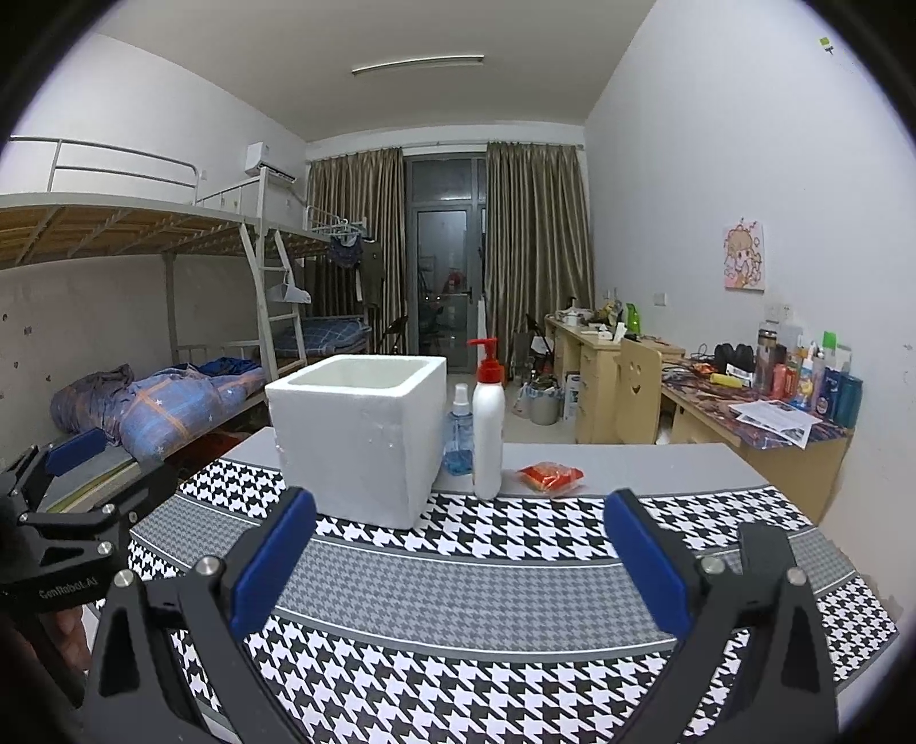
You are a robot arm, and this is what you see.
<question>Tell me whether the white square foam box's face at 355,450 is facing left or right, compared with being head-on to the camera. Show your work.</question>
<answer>Normal (right, down, forward): (-0.19, 0.23, -0.95)
Result: left</answer>
